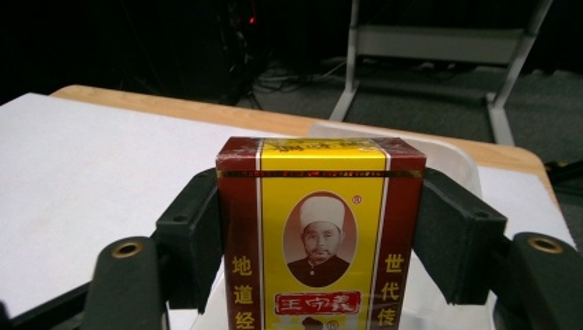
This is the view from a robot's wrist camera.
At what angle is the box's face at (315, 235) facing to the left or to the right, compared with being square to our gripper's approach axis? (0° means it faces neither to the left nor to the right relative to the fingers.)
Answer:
To the right by 2 degrees
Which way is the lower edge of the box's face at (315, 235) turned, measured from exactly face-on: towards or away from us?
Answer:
Away from us
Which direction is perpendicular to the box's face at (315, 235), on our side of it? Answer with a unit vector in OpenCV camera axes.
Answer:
[0.04, 0.29, -0.96]
